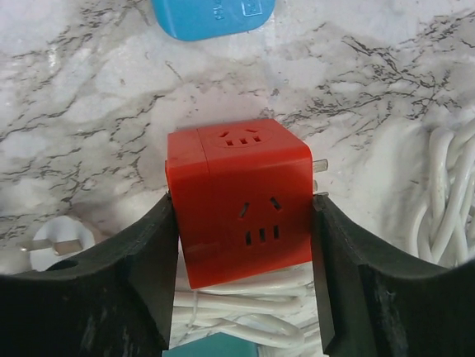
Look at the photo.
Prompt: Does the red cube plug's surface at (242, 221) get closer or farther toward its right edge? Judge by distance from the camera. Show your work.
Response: Normal (right, down, forward): (0.16, 0.37, -0.91)
Result: farther

